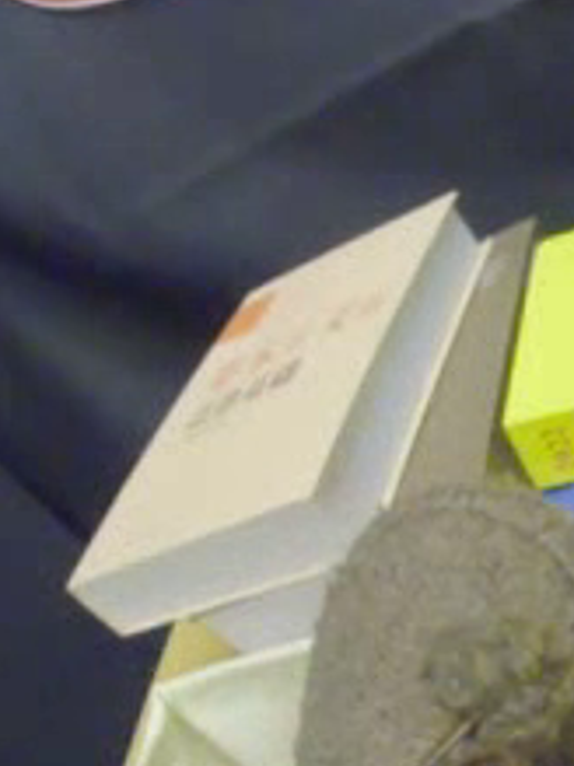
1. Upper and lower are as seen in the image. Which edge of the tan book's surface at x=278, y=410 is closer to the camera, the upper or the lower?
lower
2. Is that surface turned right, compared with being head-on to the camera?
nope
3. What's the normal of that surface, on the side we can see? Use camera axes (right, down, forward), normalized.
(-0.62, -0.71, -0.34)
